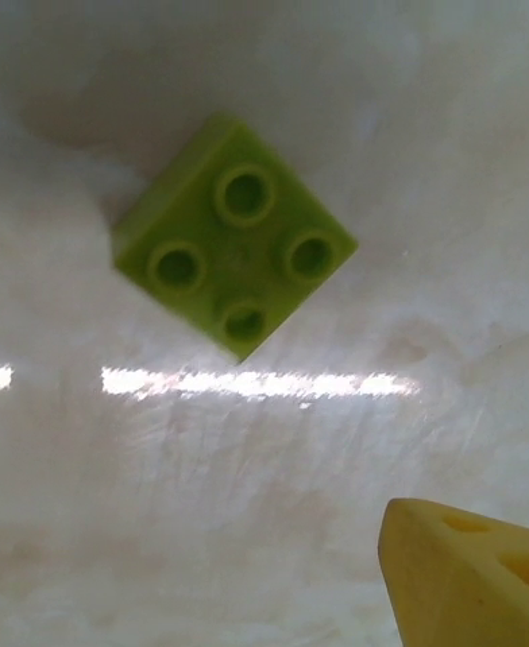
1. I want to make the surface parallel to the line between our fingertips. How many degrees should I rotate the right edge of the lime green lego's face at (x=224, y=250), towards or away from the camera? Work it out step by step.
Normal (right, down, forward): x=0.27, y=0.38, z=-0.88
Line between the fingertips: x=0.99, y=0.01, z=0.16
Result: Turn it towards the camera by 7°
